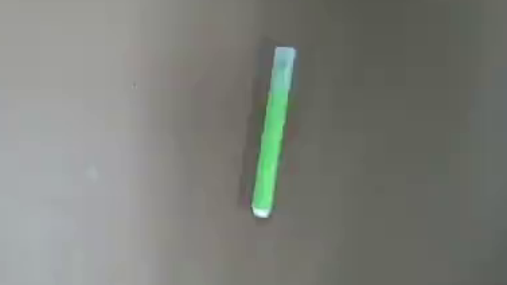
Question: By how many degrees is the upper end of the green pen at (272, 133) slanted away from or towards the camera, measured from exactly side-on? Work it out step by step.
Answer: Ends: upper (286, 47); lower (259, 217)
Axis, lower to upper (right, down, forward): (0.15, -0.99, -0.02)
Result: 0°

